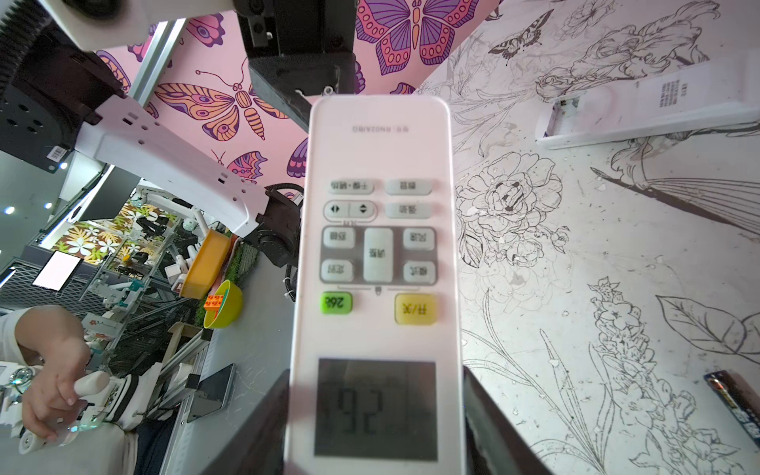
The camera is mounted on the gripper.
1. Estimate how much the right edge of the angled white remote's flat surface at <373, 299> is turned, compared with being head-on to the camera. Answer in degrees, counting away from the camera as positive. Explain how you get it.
Normal (right, down, forward): x=0.02, y=-0.25, z=-0.97
Result: 0
